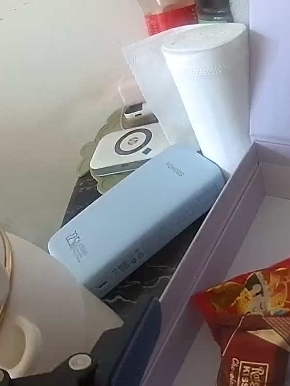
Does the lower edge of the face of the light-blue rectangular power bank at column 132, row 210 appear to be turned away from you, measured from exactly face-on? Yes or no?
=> no
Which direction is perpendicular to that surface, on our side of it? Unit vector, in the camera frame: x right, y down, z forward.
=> [-0.36, -0.65, -0.67]
